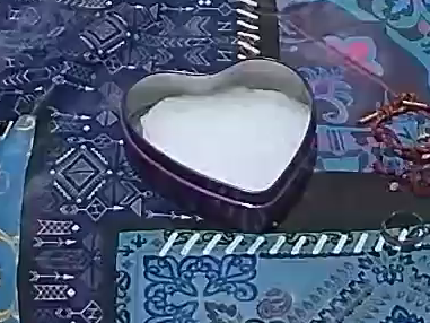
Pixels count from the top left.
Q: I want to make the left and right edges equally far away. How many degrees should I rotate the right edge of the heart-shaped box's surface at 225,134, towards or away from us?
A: turn it away from us by 1°
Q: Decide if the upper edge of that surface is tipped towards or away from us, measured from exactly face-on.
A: away
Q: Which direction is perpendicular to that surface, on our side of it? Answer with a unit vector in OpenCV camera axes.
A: x=-0.02, y=-0.68, z=-0.74
